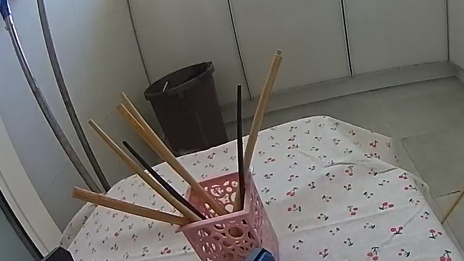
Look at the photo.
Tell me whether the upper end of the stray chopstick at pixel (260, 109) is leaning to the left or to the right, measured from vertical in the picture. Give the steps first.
Ends: upper (280, 49); lower (244, 170)
Result: right
